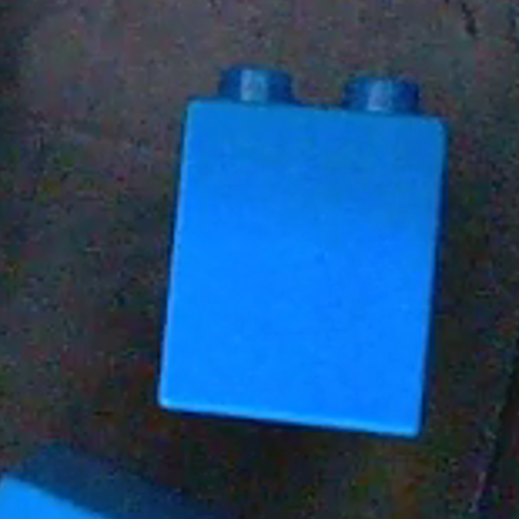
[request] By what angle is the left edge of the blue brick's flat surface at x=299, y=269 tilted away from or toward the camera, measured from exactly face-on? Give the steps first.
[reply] Normal (right, down, forward): (-0.05, -0.01, -1.00)
Result: 1° away from the camera
